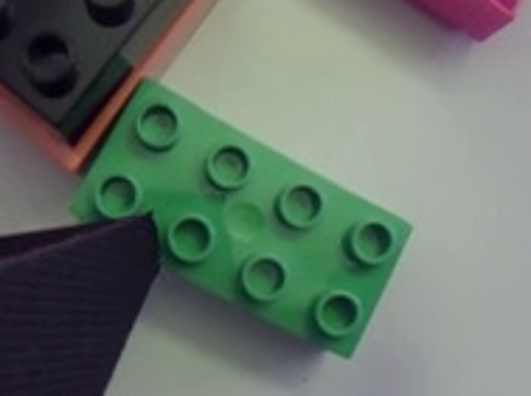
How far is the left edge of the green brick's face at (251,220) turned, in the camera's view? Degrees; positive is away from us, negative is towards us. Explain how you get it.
Normal (right, down, forward): (0.08, -0.01, -1.00)
Result: -3

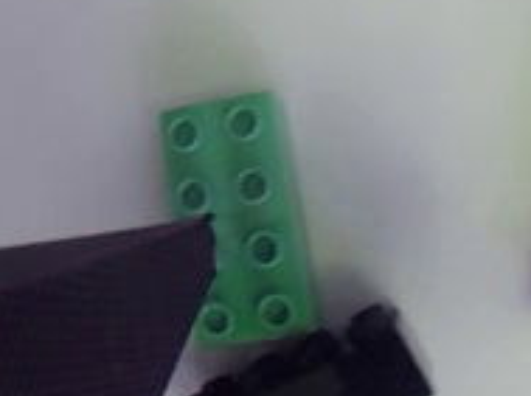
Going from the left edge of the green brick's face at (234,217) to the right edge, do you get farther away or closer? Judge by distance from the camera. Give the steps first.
Normal (right, down, forward): (-0.19, -0.02, -0.98)
Result: Closer

